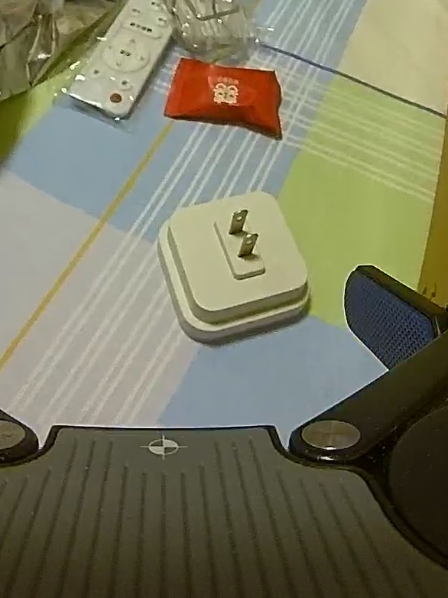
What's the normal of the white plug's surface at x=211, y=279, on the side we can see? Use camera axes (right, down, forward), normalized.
(0.10, -0.40, -0.91)

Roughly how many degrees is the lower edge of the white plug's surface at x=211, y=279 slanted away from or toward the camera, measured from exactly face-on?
Toward by 25 degrees

